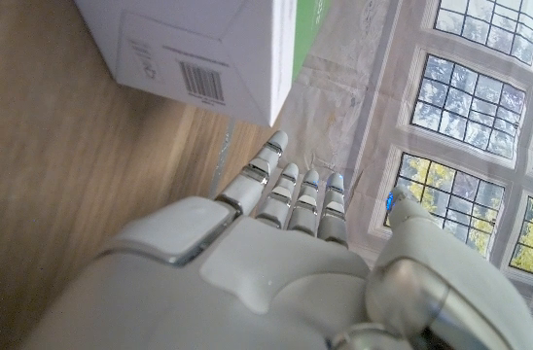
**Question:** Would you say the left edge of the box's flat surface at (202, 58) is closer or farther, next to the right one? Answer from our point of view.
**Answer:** farther

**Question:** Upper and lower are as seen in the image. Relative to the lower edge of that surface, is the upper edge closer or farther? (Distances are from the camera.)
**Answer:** closer

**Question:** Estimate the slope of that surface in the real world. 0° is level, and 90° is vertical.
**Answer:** 90°

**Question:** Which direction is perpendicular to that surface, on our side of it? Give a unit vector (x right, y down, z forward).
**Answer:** [-0.33, 0.76, -0.56]

